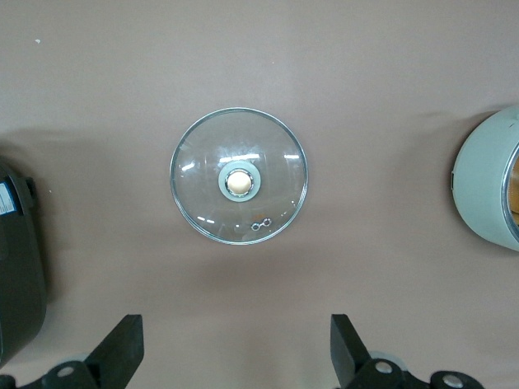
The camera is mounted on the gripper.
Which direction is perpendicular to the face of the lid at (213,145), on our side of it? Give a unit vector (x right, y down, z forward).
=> (0.03, 0.14, -0.99)
